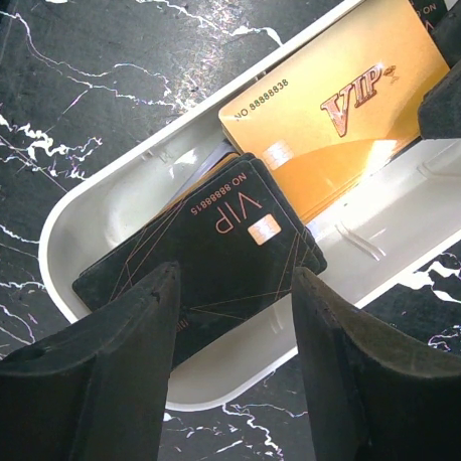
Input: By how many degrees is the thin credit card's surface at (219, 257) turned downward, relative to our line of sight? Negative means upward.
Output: 15
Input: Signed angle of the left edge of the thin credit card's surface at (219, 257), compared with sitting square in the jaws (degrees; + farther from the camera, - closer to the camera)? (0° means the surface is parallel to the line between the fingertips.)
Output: -3
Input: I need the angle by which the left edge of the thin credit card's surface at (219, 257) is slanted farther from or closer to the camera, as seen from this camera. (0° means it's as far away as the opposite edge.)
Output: Closer by 1°.
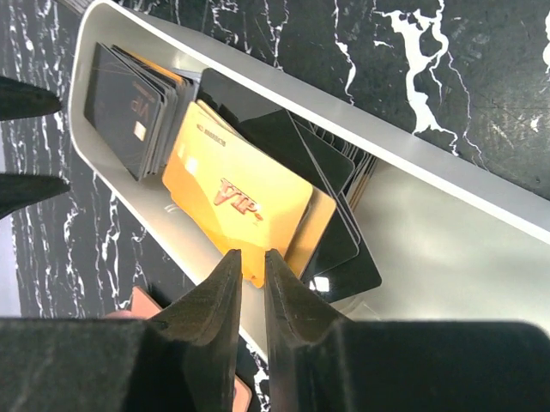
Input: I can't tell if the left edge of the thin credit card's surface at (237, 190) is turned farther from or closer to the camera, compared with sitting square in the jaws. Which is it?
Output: Farther.
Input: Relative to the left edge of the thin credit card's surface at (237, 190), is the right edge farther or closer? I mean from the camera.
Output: Closer.
